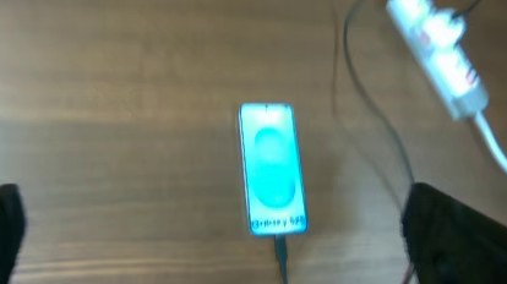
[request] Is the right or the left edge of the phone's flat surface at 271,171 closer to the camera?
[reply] Left.
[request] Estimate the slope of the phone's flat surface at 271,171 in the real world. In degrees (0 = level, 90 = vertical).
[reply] 1 degree.
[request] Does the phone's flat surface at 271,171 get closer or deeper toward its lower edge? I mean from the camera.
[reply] Closer.
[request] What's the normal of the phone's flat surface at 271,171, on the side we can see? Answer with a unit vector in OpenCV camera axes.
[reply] x=0.35, y=-0.20, z=-0.92
